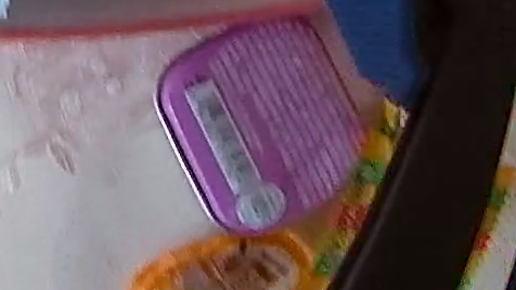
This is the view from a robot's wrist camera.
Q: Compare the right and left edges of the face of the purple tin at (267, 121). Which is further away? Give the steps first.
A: Normal (right, down, forward): (0.35, 0.05, -0.94)
Result: Right.
